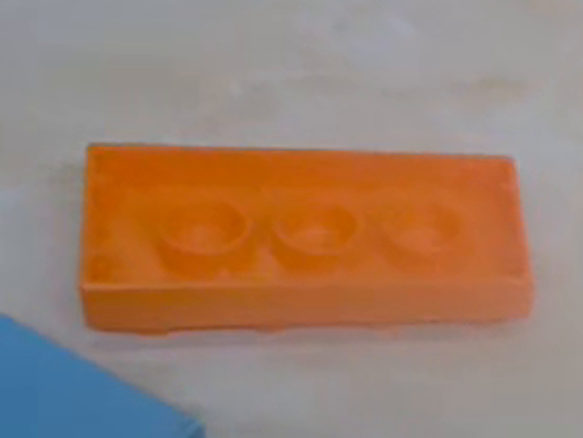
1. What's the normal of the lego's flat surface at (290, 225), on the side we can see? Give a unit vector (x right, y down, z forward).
(-0.04, -0.68, -0.73)
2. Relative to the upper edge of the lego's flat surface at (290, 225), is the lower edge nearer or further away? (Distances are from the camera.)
Nearer.
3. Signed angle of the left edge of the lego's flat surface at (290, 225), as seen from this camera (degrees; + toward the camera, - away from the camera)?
-3
